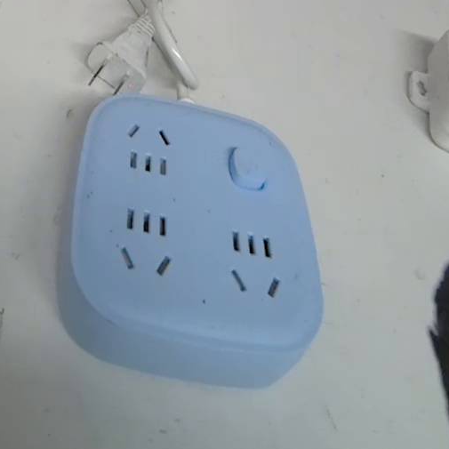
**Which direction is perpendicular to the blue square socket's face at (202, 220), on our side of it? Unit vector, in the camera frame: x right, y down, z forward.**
[0.34, -0.51, -0.79]

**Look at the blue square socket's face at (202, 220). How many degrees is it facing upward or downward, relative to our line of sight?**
Upward by 33°

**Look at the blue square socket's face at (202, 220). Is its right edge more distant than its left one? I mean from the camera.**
Yes

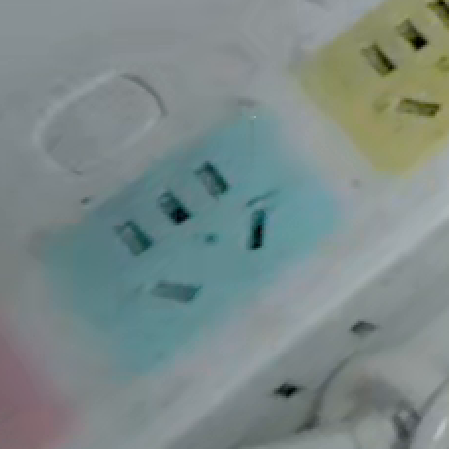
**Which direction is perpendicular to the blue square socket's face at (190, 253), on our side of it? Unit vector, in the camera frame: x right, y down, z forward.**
[-0.49, -0.33, -0.81]

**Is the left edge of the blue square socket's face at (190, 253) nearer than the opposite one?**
No

